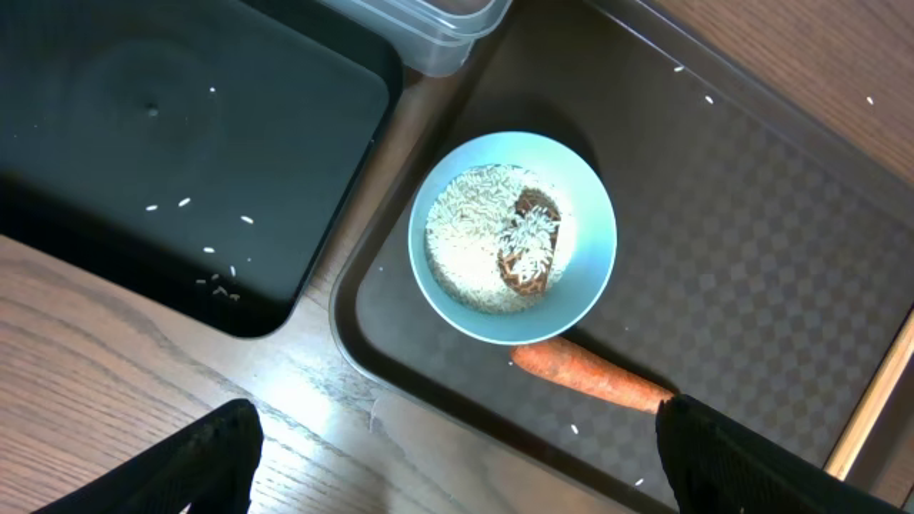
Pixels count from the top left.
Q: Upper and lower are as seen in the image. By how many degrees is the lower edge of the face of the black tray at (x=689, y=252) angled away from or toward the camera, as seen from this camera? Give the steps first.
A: Normal (right, down, forward): x=0.11, y=0.04, z=-0.99
Result: 2 deg away from the camera
